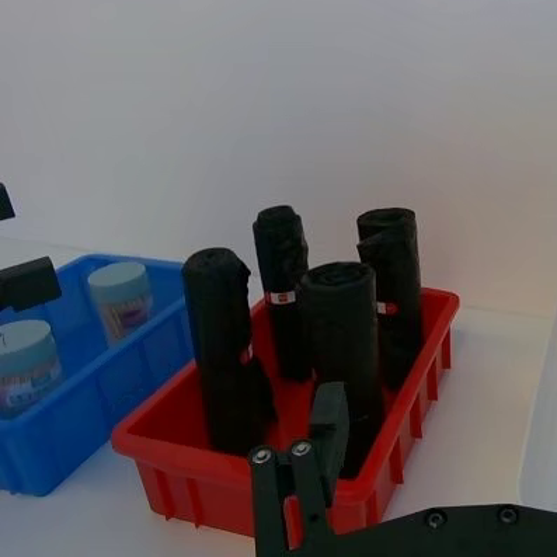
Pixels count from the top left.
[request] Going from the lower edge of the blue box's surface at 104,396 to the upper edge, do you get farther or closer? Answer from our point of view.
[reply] closer
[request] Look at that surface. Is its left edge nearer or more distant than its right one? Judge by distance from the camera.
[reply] nearer
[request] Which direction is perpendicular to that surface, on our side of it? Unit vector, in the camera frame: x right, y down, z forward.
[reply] (0.87, 0.19, -0.46)
